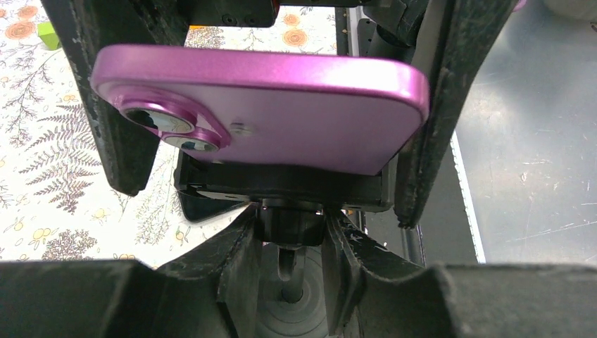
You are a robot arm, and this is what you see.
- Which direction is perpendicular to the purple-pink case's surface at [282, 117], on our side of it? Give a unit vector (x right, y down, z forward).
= [-0.10, 0.96, -0.25]
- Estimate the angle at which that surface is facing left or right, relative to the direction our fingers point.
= 6 degrees left
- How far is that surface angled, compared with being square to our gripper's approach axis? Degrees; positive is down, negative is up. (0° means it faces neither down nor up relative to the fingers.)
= 26
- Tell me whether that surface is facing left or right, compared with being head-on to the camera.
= Left
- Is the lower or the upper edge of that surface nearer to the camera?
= The upper edge
